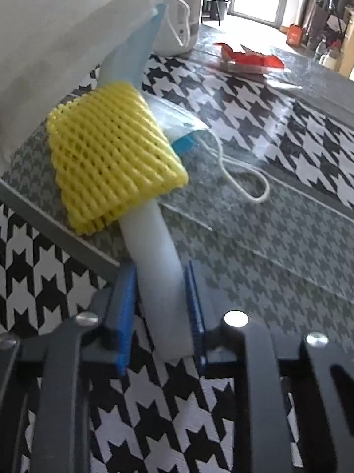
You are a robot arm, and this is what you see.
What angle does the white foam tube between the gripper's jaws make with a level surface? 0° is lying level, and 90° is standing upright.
3 degrees
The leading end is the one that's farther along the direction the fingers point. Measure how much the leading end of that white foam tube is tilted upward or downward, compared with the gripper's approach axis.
42 degrees up
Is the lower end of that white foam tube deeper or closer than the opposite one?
closer
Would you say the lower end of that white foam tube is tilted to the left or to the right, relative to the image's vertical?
right
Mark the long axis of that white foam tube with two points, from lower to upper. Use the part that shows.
(178,358) and (139,202)
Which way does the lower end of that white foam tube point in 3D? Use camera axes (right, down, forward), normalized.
[0.26, 0.88, -0.40]
